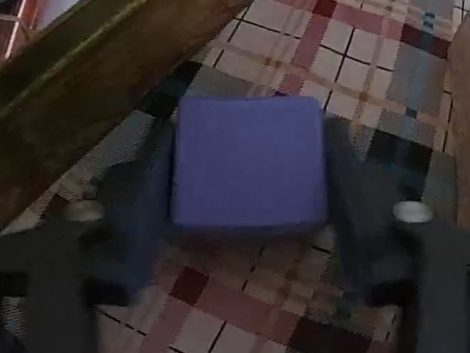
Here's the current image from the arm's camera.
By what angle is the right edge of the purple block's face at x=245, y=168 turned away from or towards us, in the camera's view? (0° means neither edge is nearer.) 1° away
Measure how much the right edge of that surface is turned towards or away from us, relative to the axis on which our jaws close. 1° away
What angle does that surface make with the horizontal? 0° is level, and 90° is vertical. 2°
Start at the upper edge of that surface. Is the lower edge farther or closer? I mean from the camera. closer
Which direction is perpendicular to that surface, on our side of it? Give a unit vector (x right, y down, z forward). x=0.00, y=-0.28, z=-0.96
